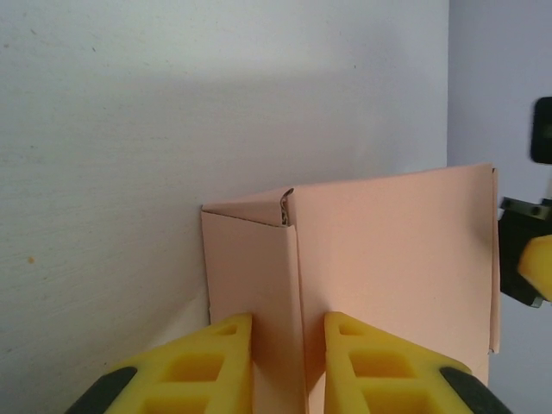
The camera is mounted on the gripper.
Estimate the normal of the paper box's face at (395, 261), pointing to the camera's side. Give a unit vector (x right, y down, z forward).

x=0.67, y=0.02, z=-0.74

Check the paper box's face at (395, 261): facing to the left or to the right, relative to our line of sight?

to the right

